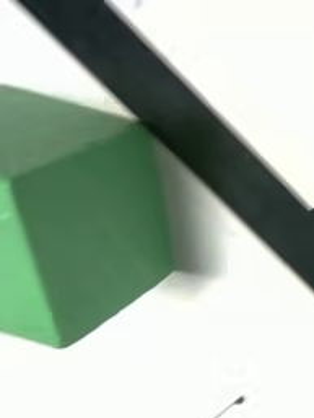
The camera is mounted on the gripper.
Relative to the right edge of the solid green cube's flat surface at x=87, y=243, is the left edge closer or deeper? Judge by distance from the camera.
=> Closer
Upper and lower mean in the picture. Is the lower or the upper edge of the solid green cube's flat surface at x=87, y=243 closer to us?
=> The upper edge
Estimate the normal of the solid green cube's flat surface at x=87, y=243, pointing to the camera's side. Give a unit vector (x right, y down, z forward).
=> x=0.79, y=0.17, z=-0.58
